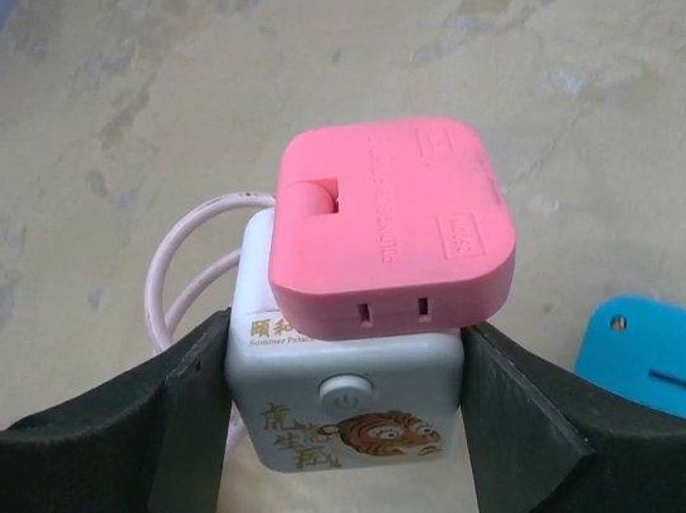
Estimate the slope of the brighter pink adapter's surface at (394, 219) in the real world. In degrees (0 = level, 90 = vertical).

30 degrees

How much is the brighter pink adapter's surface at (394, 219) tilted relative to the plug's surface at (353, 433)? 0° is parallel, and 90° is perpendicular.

82 degrees

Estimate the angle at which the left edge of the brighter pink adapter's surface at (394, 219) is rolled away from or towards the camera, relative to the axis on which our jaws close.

Away from the camera by 7 degrees

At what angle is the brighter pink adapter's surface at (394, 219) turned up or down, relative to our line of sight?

Up by 43 degrees

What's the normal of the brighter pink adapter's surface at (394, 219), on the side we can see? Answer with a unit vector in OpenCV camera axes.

x=-0.14, y=-0.63, z=-0.76

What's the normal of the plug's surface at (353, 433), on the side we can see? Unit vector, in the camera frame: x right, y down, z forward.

x=0.01, y=0.67, z=-0.74

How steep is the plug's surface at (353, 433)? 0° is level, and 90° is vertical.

64 degrees

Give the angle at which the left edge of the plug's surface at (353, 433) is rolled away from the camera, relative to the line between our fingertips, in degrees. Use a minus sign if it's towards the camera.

-1

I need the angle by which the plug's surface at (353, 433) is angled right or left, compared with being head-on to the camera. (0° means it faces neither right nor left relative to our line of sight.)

Right by 3 degrees

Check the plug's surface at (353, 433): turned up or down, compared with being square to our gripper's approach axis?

Up

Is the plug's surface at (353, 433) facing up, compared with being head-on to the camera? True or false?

False

